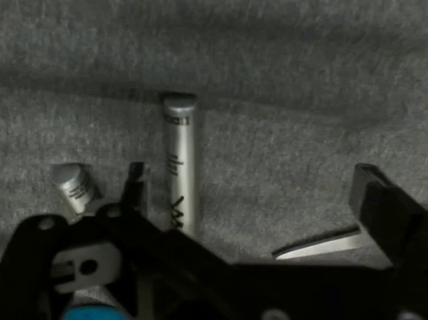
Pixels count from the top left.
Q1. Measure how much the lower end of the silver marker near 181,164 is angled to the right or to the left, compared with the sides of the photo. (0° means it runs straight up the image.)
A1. Right by 2°

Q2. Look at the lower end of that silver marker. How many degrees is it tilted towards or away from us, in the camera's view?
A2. Away by 34°

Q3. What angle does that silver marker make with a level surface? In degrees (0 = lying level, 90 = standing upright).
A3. 4°

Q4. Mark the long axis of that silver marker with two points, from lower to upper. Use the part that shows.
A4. 184,236 and 178,94

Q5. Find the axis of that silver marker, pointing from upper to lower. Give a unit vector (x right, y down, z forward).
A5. [-0.01, 0.85, 0.53]

